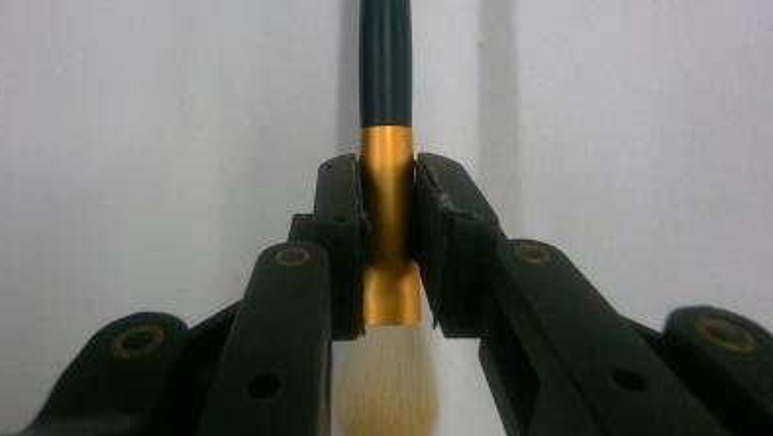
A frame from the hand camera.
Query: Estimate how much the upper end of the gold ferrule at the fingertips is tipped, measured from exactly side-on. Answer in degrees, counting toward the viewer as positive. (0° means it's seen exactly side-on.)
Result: 1
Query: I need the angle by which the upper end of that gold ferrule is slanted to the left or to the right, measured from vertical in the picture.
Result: left by 2 degrees
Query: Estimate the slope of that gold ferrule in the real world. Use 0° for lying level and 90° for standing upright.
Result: 1 degree
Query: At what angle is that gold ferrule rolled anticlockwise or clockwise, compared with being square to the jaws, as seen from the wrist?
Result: anticlockwise by 2 degrees
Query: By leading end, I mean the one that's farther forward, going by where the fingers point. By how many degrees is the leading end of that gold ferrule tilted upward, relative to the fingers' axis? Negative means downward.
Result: 70
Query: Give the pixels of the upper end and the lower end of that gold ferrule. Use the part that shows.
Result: [387, 127] and [393, 324]
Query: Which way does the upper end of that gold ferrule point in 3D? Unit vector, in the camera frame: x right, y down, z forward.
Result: (-0.03, -1.00, 0.01)
